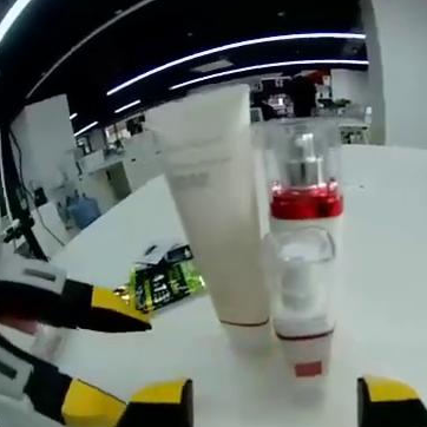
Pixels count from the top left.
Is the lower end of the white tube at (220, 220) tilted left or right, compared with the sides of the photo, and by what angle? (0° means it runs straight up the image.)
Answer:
Right by 13°
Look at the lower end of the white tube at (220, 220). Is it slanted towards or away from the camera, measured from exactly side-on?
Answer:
Away from the camera
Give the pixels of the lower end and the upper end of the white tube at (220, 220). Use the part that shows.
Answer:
(253, 348) and (195, 92)
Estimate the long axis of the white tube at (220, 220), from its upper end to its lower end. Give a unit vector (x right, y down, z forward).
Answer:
[0.23, 0.92, 0.31]
